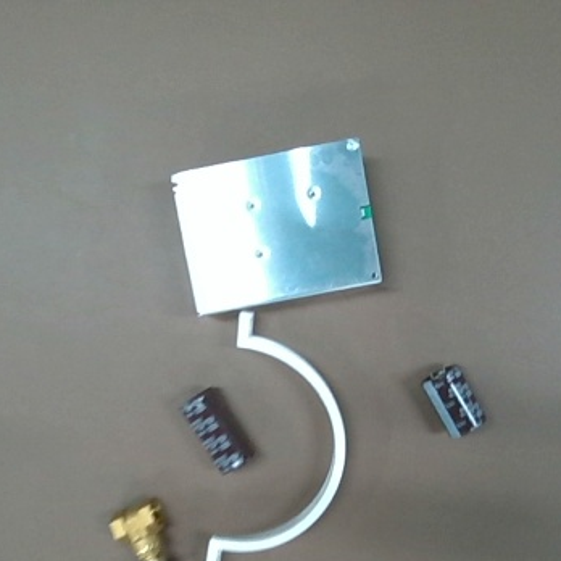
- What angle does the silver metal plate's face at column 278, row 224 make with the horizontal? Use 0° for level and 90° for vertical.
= 1 degree
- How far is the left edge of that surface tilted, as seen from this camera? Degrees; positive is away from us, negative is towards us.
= 3
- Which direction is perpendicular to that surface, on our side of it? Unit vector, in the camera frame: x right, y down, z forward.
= [-0.05, -0.05, -1.00]
